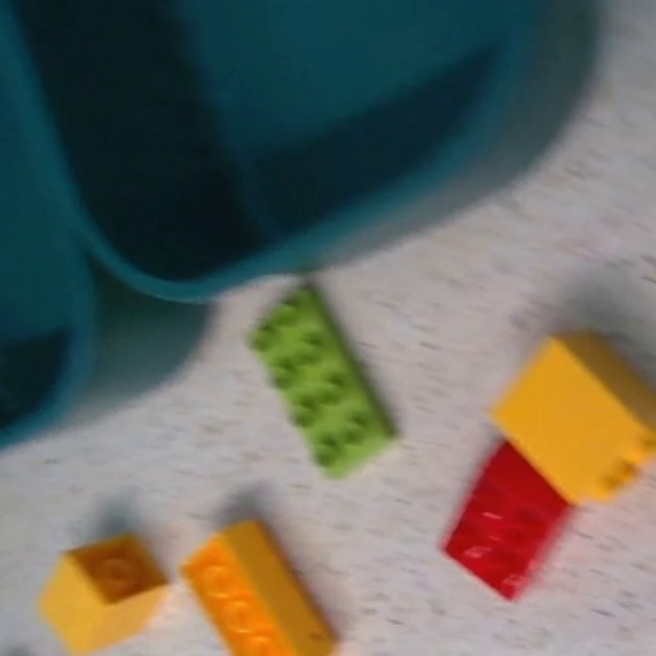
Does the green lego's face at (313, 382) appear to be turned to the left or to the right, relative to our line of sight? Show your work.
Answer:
Normal (right, down, forward): (-0.64, 0.04, -0.76)
Result: left
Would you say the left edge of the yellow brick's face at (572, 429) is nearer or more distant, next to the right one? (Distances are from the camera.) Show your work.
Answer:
Normal (right, down, forward): (-0.63, 0.04, -0.78)
Result: more distant
